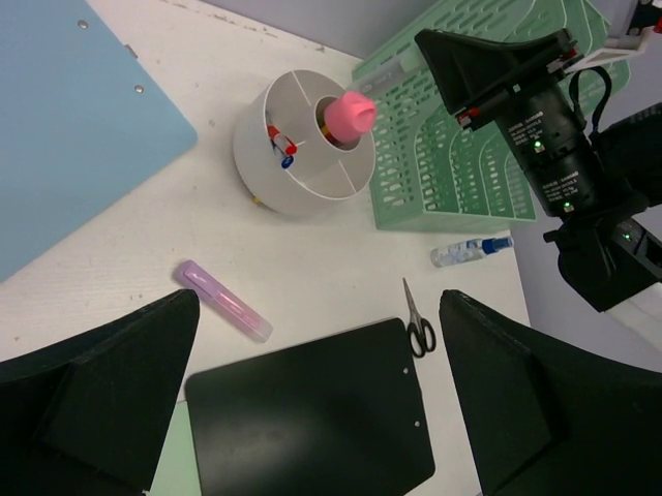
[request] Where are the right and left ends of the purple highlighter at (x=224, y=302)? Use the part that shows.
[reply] (x=267, y=338) and (x=179, y=264)
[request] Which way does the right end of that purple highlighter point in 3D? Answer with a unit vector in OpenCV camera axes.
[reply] (0.64, 0.67, 0.38)
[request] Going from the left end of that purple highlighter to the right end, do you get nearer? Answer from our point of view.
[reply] no
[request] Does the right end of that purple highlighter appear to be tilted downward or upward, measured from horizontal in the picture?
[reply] down
